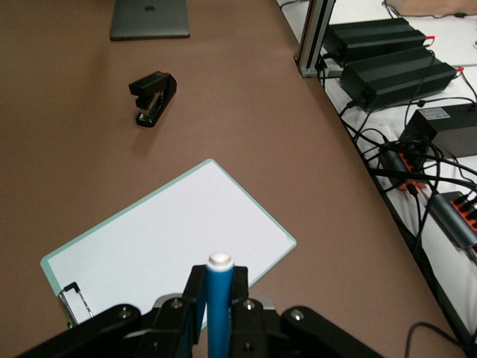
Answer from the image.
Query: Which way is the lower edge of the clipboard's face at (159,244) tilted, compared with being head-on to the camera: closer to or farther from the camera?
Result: closer to the camera
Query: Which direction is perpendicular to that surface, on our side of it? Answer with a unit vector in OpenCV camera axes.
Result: (0.05, -0.60, -0.80)
